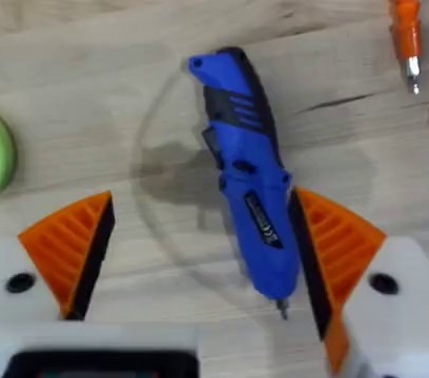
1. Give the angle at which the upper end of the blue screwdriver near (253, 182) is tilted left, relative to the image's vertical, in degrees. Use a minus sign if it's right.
12
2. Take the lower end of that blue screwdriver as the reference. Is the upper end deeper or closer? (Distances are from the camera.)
Closer
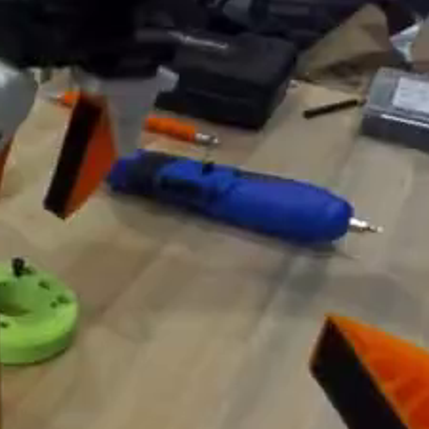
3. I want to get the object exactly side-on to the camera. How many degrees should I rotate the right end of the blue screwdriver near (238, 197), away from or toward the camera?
Turn it 7° away from the camera
